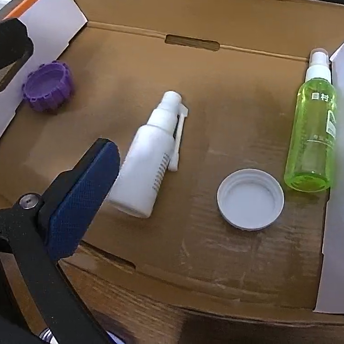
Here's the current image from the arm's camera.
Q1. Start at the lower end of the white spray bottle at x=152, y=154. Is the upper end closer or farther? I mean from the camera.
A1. Farther

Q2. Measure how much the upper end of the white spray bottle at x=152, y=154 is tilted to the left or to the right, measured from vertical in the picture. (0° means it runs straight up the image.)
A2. To the right by 23°

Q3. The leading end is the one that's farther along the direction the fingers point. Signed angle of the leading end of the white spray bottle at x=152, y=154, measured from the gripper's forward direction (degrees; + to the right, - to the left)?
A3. 11

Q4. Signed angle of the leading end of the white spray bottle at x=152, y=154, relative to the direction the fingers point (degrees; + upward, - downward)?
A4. 22

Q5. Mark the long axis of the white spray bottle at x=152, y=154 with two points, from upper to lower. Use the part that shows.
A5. x=179, y=93 and x=127, y=214

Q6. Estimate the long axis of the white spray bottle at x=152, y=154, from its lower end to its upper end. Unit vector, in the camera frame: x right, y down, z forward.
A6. (0.32, -0.85, 0.43)

